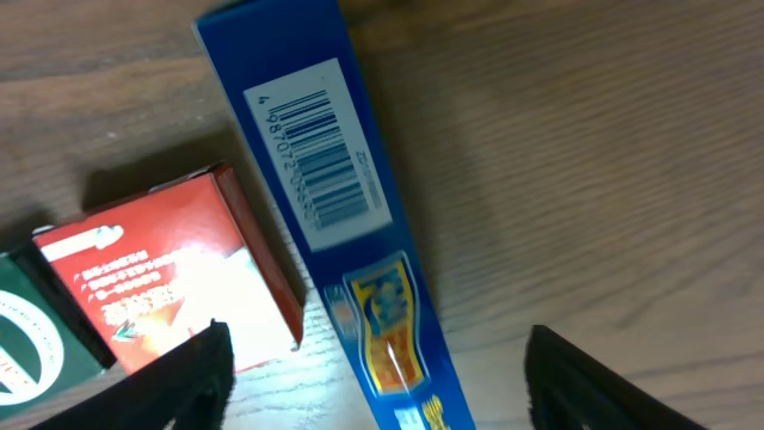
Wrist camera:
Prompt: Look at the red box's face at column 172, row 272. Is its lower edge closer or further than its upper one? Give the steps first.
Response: Normal (right, down, forward): x=0.15, y=0.30, z=-0.94
Result: further

